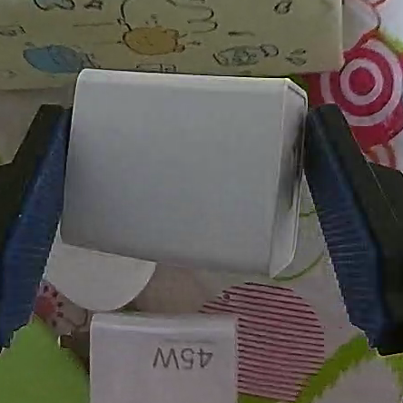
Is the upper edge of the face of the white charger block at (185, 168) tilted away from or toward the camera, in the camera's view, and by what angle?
2° toward

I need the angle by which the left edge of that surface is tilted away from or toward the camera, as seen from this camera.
19° away

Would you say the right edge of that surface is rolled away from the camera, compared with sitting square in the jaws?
no

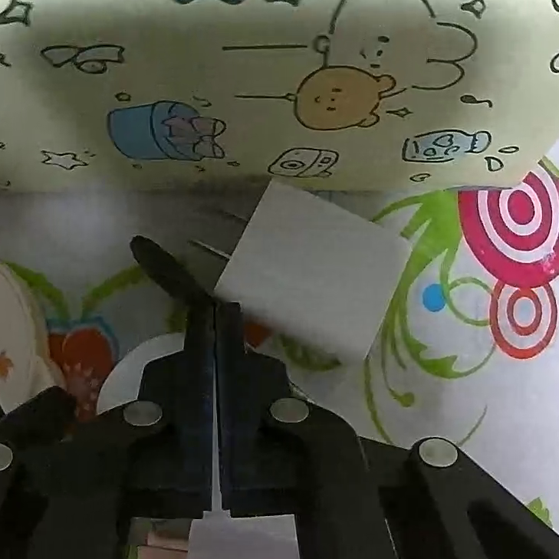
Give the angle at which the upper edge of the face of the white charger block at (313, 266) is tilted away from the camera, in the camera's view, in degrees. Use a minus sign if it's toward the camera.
18

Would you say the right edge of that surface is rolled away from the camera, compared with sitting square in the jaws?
no

